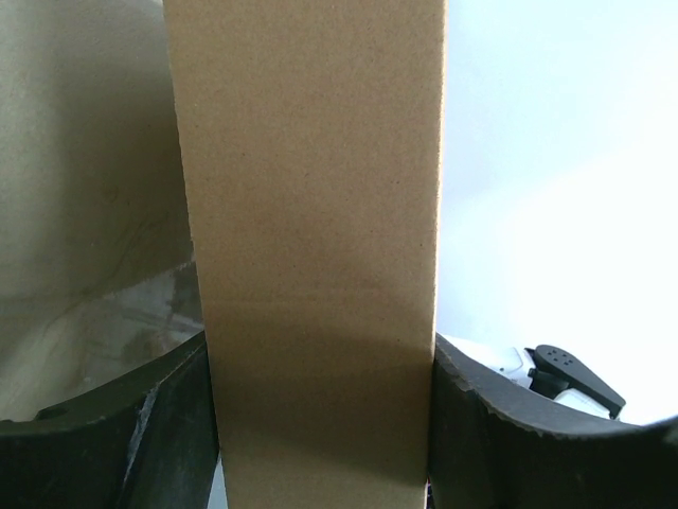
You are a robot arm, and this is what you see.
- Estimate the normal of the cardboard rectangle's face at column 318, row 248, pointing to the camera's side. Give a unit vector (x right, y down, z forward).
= (-0.02, 0.20, -0.98)
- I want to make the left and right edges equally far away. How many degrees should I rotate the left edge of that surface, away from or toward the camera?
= turn it toward the camera by 4 deg
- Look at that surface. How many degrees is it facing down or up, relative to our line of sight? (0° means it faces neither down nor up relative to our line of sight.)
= down by 11 deg
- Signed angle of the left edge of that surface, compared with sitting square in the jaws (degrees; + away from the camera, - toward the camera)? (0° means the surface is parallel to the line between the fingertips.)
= 1
